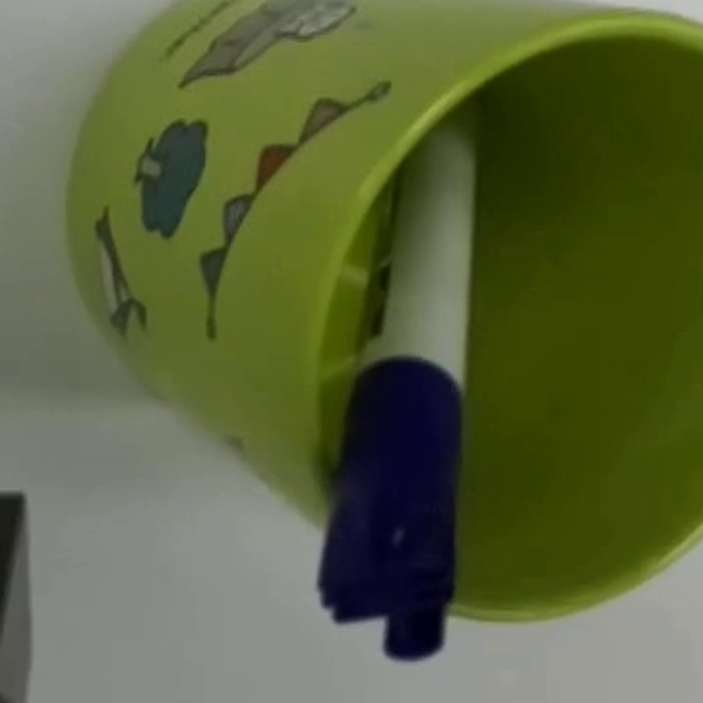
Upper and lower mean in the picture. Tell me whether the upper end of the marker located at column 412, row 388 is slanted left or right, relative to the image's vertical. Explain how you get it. Ends: upper column 451, row 119; lower column 372, row 655
Result: right
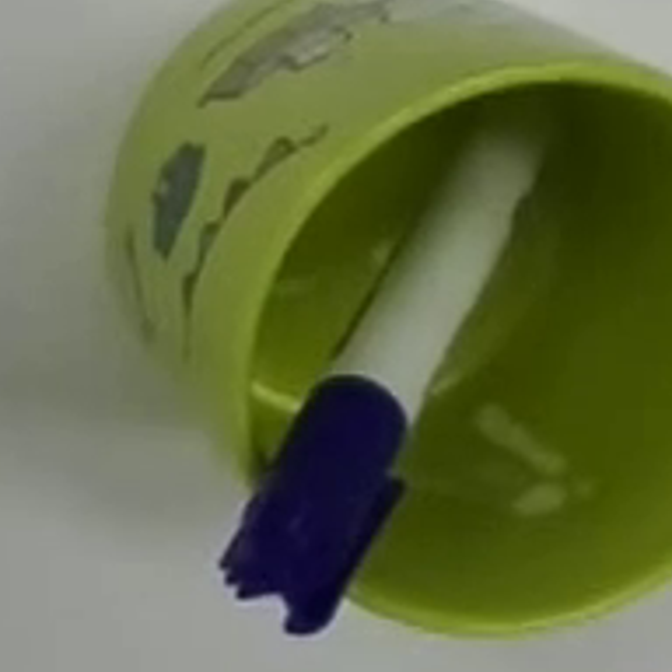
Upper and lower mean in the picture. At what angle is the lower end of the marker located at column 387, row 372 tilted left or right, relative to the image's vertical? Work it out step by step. Ends: lower column 258, row 616; upper column 521, row 118
Result: left by 28°
